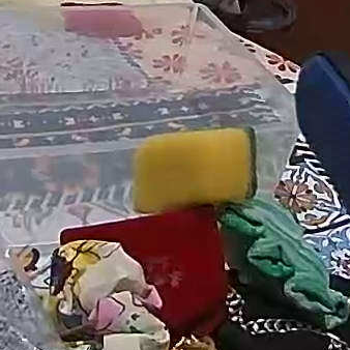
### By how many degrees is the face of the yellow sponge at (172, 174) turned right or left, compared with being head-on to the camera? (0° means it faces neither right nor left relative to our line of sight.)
41° left

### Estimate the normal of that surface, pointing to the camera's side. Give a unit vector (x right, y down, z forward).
[-0.65, 0.13, -0.75]

